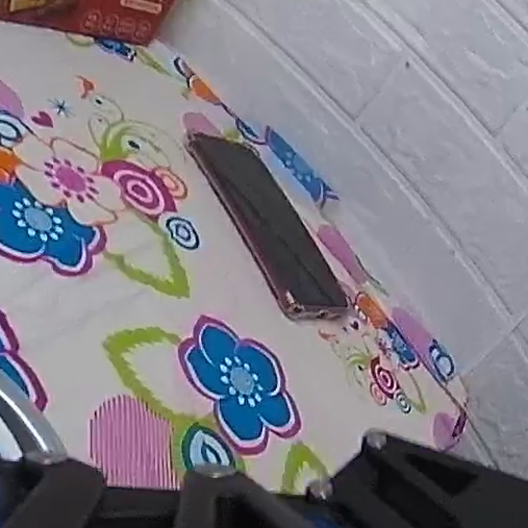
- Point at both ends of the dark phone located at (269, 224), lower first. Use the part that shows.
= (327, 327) and (205, 125)
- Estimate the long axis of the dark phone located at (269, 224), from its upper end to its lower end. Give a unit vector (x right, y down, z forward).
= x=0.48, y=0.76, z=-0.43
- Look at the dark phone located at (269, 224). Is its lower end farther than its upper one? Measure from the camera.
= no
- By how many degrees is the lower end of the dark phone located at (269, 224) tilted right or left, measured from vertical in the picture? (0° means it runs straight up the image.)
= right by 31°
